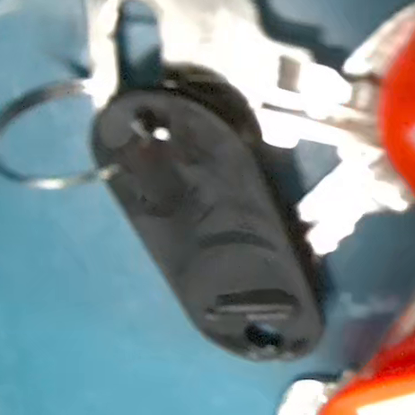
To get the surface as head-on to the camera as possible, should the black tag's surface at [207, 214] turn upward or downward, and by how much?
turn it up by 40 degrees

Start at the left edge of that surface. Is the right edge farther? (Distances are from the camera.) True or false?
false

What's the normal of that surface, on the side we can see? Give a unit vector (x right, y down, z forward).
x=-0.36, y=0.59, z=-0.72

